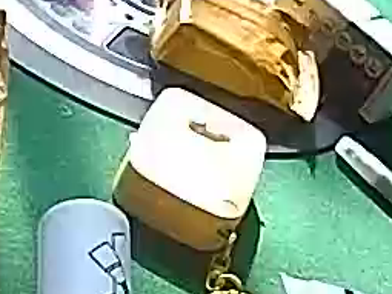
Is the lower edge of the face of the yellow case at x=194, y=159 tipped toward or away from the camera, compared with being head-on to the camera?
Toward.
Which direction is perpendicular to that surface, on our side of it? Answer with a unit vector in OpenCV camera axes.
[0.40, -0.72, -0.57]
